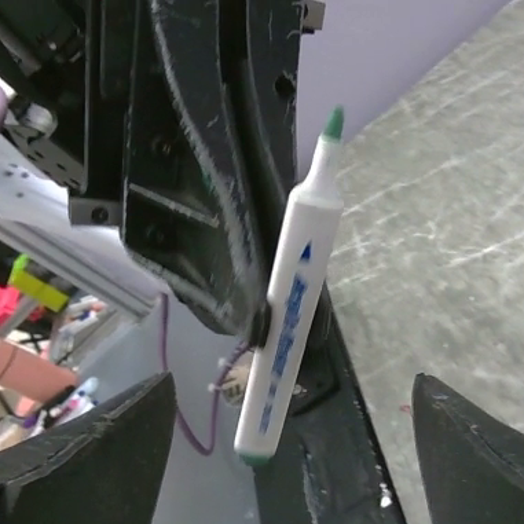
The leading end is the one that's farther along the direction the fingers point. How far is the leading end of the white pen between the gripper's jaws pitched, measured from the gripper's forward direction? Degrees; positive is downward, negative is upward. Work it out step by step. Ends: upper (340, 107); lower (253, 465)
Axis, lower to upper (right, down, forward): (0.18, -0.89, -0.42)
Fingers: (0.07, -0.69, 0.72)
Result: -70
